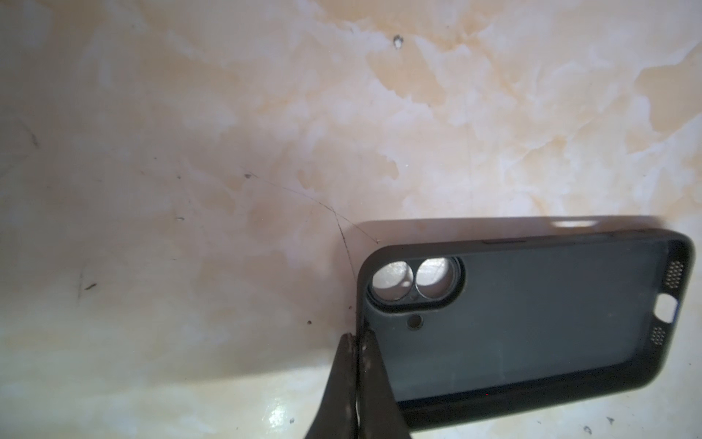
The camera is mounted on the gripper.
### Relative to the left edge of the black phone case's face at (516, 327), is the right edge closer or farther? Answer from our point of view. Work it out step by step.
Normal (right, down, forward): (0.13, 0.26, -0.96)
Result: farther

